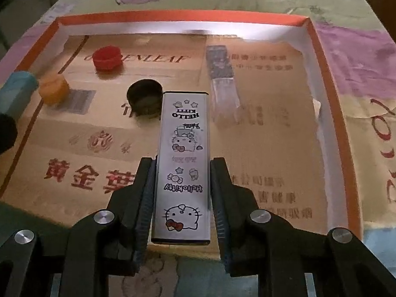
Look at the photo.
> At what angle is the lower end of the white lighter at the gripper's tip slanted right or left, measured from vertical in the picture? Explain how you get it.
Ends: lower (181, 243); upper (184, 91)
Result: left by 1 degree
